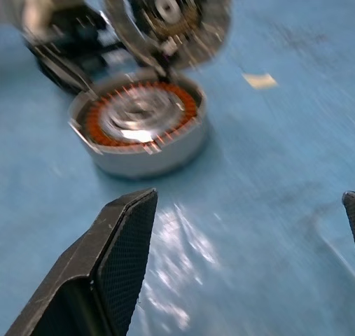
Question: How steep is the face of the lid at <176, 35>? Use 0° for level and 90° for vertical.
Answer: 84°

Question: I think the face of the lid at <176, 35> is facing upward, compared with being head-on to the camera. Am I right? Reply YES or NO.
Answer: NO

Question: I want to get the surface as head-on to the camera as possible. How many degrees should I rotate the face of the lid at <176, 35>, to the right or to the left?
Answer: turn it right by 7°

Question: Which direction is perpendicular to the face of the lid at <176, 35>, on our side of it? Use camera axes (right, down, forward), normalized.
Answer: [-0.10, 0.67, -0.74]

